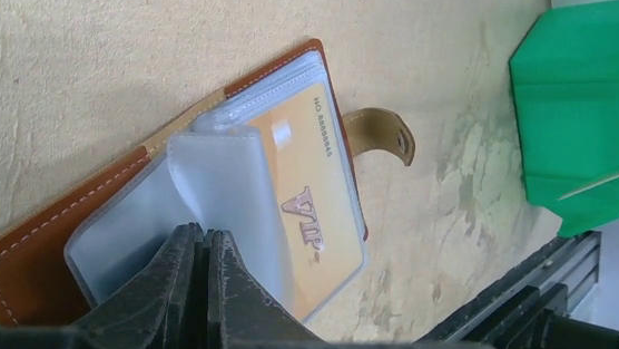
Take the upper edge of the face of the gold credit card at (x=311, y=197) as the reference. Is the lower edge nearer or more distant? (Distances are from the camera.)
more distant

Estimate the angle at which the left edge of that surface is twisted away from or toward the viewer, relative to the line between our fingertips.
38 deg toward the viewer

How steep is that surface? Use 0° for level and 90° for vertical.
5 deg

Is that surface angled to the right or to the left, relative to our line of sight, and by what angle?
49 deg to the right

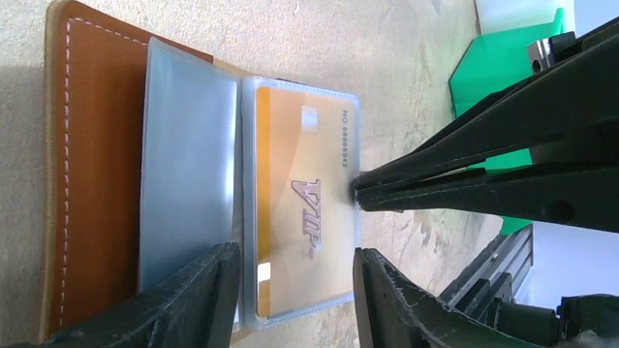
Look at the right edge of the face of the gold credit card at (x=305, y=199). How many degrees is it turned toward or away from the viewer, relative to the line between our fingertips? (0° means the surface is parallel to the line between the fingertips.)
46 deg away from the viewer

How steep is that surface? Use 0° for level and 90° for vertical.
7 deg

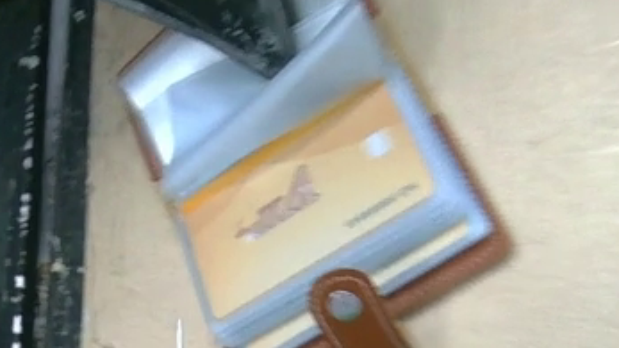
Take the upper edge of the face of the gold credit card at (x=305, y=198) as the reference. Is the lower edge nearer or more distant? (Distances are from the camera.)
nearer

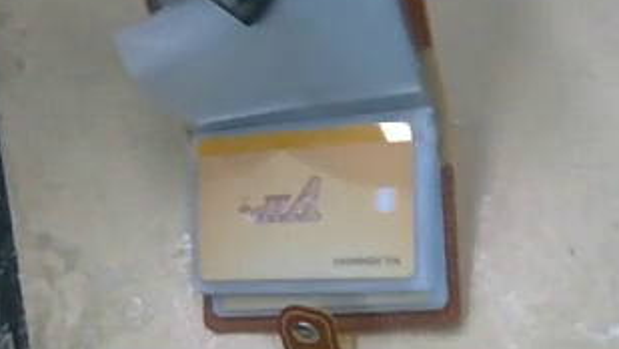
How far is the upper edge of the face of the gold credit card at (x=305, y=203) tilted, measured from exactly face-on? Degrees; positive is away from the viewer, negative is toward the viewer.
7

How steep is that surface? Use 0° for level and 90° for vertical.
18 deg

